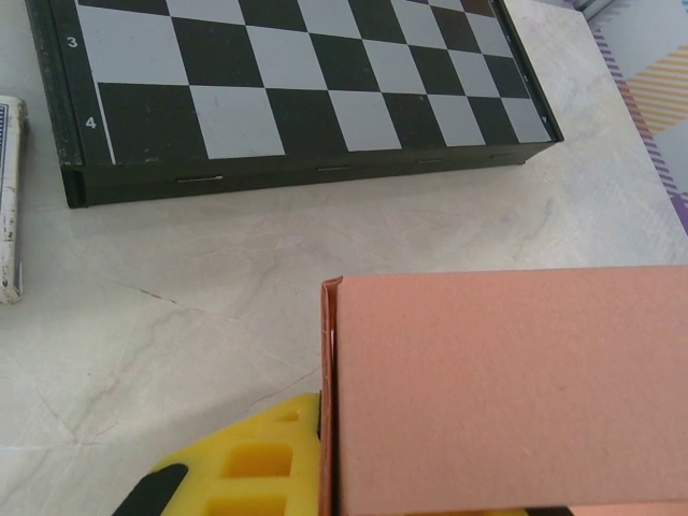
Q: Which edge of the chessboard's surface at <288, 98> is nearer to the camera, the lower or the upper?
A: Lower
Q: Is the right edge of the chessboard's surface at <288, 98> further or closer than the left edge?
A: Further
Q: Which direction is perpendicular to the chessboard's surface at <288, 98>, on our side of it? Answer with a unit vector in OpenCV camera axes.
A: [0.48, -0.29, -0.83]
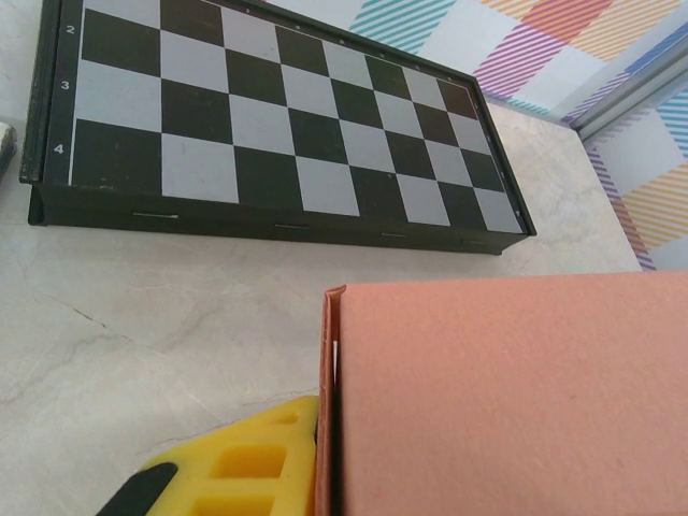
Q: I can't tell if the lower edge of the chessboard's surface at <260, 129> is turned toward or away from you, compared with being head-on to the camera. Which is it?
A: Toward
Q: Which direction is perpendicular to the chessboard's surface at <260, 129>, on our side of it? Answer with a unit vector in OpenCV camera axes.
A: [0.48, -0.41, -0.78]
